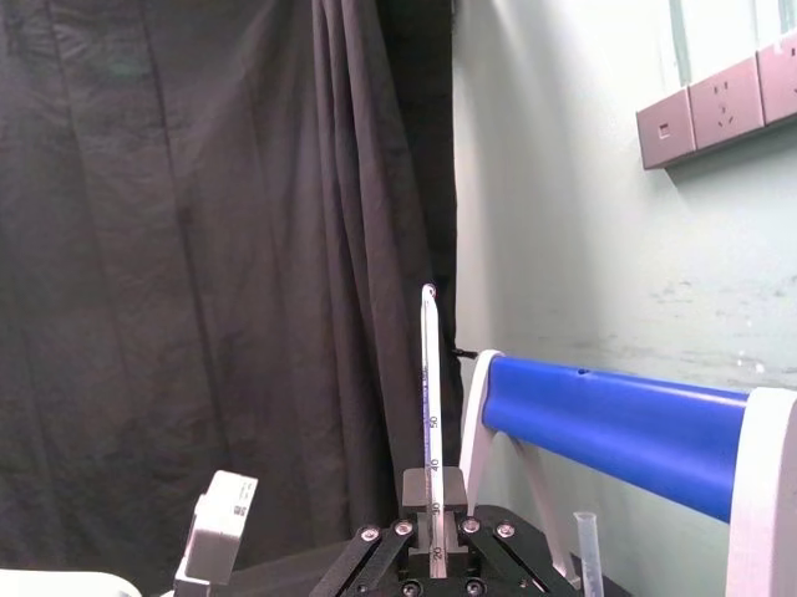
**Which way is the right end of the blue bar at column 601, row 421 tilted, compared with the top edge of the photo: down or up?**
down

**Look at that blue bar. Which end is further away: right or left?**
the left end

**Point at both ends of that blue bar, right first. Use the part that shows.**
column 743, row 467 and column 485, row 383

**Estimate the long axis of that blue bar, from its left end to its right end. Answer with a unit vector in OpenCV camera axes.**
(0.34, 0.01, -0.94)

